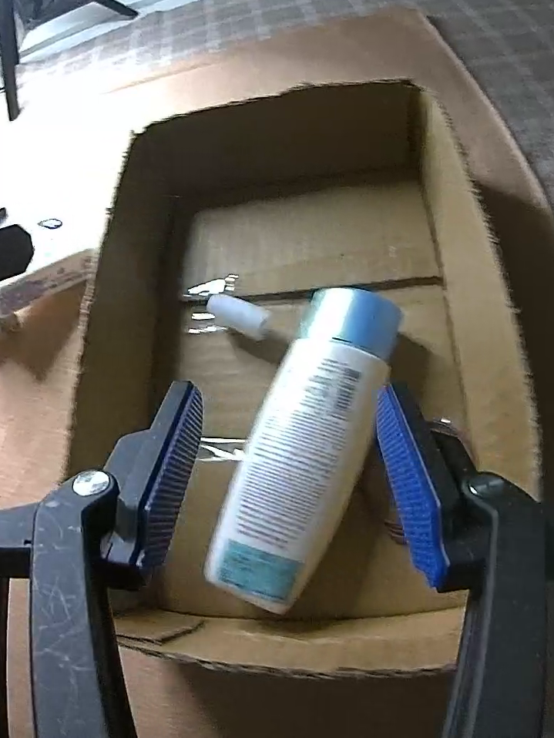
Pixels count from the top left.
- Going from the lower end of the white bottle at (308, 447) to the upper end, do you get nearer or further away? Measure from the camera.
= Further away
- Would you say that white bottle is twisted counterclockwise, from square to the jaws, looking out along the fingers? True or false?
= False
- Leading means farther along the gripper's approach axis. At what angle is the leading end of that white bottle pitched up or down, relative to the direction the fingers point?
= Up by 45°
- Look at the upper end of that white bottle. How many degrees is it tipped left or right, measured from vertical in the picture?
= Right by 21°
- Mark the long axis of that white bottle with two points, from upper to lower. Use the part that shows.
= (365, 290) and (245, 601)
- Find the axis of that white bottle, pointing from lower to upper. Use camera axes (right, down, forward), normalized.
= (0.37, -0.88, 0.30)
